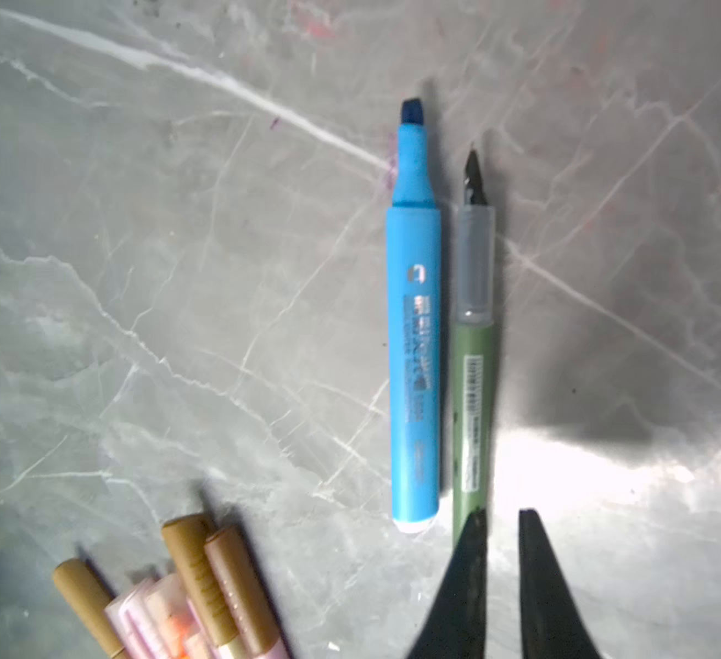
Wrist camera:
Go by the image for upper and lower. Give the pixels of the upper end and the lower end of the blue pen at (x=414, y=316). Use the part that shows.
(x=412, y=98) and (x=418, y=532)
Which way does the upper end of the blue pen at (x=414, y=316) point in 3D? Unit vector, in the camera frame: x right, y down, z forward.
[-0.05, -0.97, -0.22]
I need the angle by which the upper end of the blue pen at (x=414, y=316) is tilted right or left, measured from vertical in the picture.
1° left.
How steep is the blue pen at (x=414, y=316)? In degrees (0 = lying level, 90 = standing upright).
3°.
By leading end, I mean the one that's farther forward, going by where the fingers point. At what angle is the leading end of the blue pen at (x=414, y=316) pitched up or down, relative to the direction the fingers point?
75° up.
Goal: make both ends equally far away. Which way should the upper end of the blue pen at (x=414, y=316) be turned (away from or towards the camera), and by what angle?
Turn it 14° away from the camera.
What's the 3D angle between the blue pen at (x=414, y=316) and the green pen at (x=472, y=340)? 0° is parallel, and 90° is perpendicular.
1°.
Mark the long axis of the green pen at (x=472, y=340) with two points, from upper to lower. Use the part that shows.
(x=477, y=148) and (x=469, y=543)
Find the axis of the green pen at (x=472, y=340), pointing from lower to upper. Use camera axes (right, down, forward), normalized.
[-0.04, -0.97, -0.23]
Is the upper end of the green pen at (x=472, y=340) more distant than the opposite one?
No.
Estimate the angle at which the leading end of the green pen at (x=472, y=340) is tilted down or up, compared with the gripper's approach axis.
75° up.
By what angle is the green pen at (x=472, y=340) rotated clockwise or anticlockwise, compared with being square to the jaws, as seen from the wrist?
2° clockwise.
